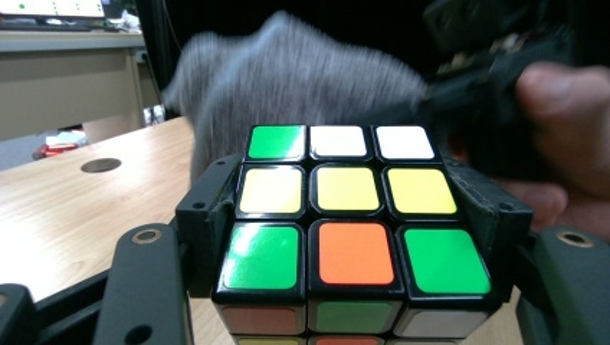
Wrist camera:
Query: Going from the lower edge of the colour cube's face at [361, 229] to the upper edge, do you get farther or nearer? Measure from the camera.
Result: farther
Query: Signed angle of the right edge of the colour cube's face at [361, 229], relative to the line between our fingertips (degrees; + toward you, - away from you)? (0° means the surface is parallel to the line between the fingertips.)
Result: 2
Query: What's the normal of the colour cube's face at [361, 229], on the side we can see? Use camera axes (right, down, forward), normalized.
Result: [-0.03, -0.69, -0.72]
